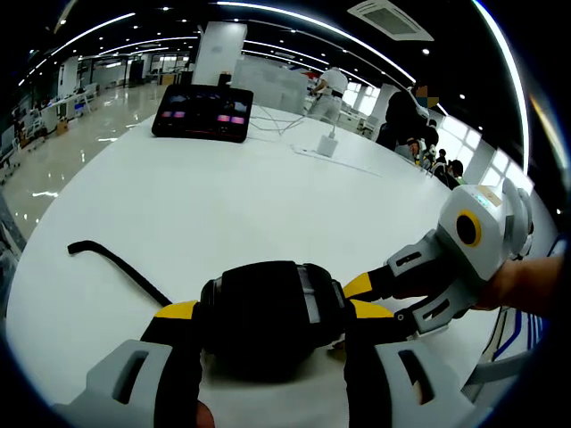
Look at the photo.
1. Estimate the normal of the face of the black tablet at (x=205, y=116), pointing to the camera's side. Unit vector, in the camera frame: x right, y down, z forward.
x=0.34, y=0.01, z=-0.94
